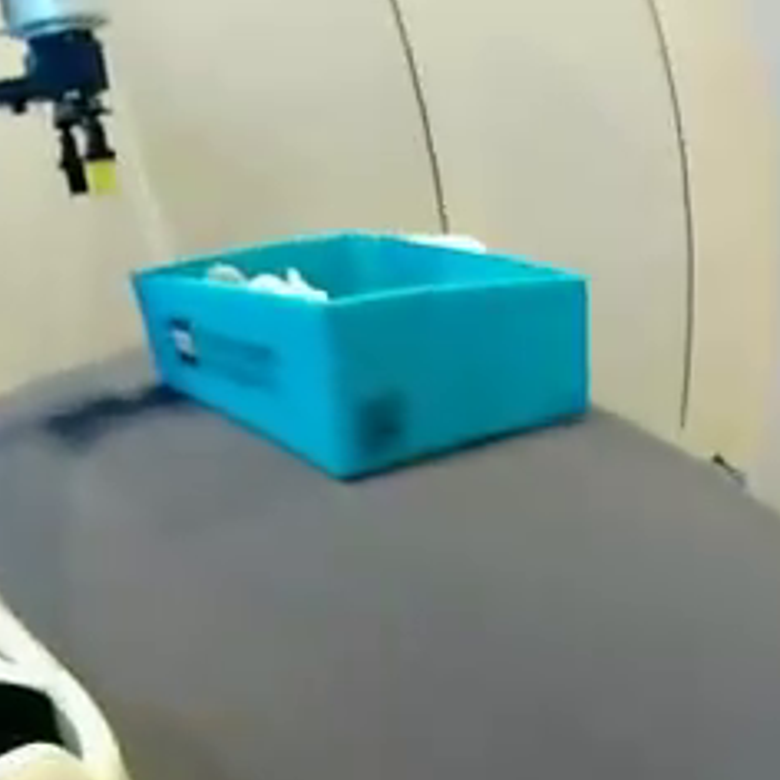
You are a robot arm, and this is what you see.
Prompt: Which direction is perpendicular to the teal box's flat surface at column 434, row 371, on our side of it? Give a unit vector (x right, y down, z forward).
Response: x=0.62, y=0.24, z=-0.75

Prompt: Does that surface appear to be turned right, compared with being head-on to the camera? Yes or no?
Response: yes

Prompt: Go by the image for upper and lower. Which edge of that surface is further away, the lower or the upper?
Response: lower

